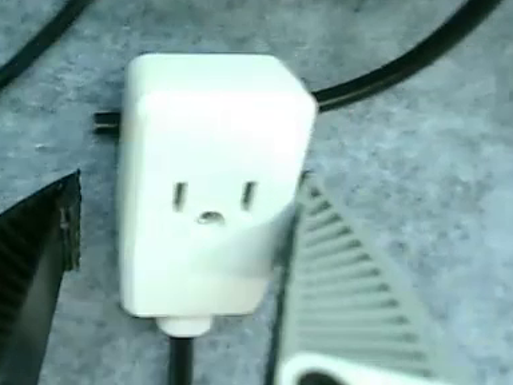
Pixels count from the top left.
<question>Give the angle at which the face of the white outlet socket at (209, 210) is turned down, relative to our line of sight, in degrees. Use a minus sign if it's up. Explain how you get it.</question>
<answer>Normal (right, down, forward): [0.25, 0.56, -0.79]
Result: 37</answer>
